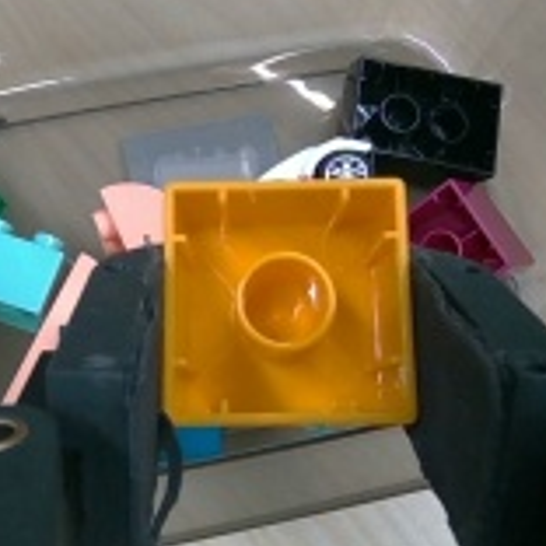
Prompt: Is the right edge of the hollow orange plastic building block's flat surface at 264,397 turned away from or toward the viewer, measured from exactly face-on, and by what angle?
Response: 3° away

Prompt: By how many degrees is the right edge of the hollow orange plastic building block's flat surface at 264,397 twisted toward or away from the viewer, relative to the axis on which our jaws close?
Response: 1° toward

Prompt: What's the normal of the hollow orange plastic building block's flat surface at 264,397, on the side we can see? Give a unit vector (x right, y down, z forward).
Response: (0.06, -0.23, -0.97)

